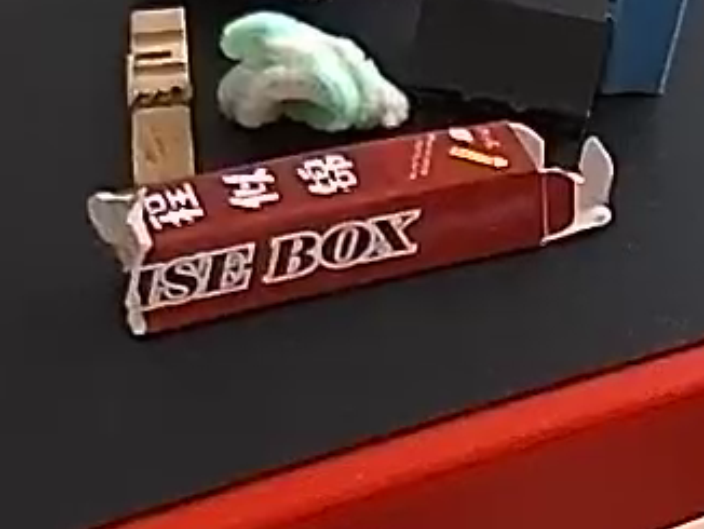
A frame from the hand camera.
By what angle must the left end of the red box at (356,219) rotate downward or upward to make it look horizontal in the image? Turn it 12 degrees up
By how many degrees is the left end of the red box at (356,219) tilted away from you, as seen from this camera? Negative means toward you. -17
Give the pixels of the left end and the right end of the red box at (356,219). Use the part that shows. (101,278) and (614,170)
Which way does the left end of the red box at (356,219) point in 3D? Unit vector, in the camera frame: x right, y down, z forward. x=-0.94, y=0.20, z=-0.27
